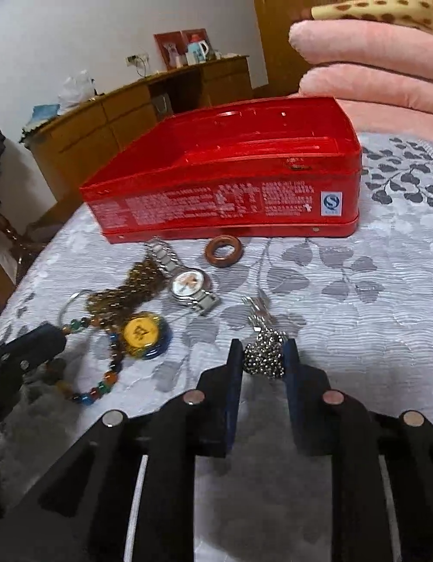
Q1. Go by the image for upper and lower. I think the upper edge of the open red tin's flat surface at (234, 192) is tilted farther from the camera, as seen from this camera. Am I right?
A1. No

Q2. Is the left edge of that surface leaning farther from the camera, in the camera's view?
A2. Yes

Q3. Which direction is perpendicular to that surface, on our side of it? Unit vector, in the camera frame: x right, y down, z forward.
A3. x=-0.25, y=0.75, z=-0.61

